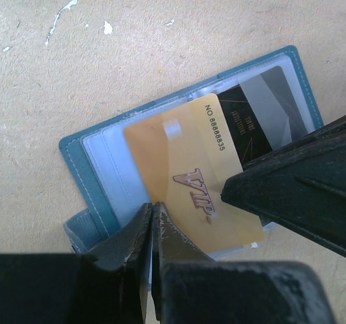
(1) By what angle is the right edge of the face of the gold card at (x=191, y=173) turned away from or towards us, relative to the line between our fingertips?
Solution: 6° towards
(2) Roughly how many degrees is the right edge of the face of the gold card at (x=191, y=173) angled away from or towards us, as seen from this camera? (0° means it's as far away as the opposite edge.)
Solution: 0°
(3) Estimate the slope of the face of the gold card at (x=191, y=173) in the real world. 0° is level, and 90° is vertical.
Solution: 21°
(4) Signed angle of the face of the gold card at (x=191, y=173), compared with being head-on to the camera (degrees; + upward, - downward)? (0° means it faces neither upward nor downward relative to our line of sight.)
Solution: -13
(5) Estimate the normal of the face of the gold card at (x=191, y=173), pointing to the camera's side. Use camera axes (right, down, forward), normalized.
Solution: x=-0.07, y=0.18, z=-0.98
